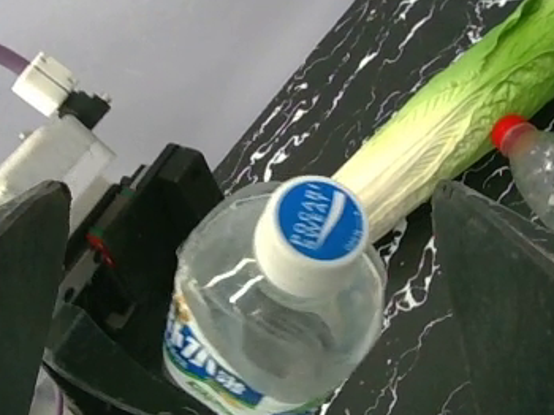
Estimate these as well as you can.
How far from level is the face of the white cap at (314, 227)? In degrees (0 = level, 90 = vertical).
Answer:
51 deg
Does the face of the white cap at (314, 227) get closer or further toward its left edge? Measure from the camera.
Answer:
closer
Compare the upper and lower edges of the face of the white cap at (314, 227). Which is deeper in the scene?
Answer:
upper
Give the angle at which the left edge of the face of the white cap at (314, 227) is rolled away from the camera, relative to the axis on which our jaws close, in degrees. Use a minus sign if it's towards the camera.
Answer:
-7
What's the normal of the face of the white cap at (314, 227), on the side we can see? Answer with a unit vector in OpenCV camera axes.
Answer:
(0.14, -0.33, -0.93)
